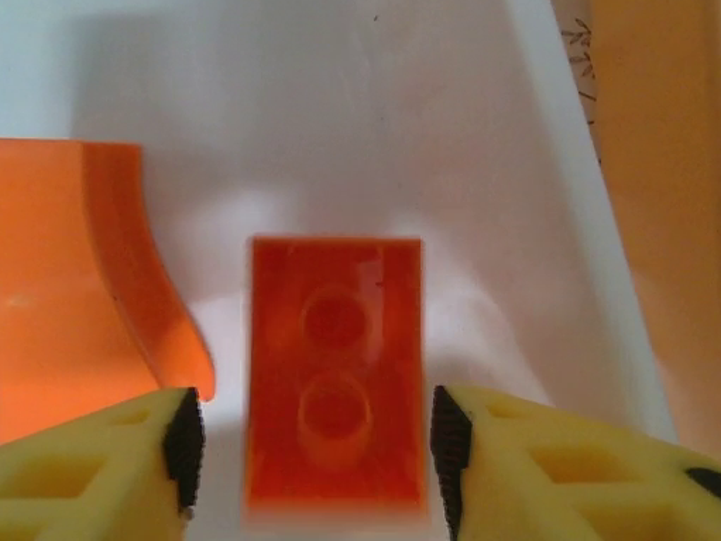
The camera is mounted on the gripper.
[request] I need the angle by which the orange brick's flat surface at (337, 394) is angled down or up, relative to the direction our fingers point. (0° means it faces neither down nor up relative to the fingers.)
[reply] 27 deg up.
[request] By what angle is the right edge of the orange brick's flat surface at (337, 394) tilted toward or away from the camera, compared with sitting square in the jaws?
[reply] 0 deg.
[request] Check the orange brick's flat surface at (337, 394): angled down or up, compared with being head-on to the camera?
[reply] Down.
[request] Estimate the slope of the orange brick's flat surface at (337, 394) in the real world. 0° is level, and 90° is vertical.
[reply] 5 deg.
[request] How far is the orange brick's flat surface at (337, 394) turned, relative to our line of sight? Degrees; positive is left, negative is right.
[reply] -2
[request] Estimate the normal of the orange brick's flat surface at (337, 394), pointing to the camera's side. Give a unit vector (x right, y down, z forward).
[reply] x=0.08, y=0.10, z=-0.99
